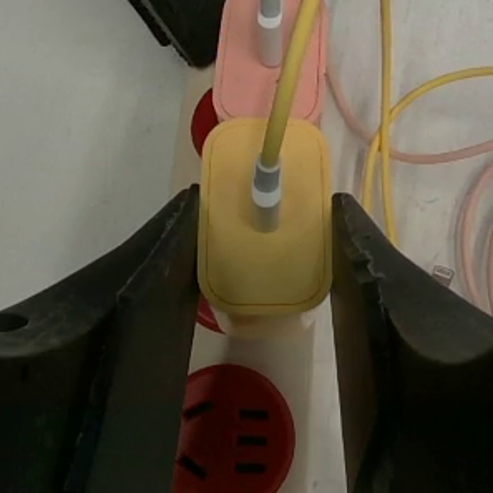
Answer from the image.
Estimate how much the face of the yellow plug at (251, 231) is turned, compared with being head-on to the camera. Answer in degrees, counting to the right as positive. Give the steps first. Normal (right, down, forward): x=-0.06, y=-0.19, z=-0.98
Result: -3
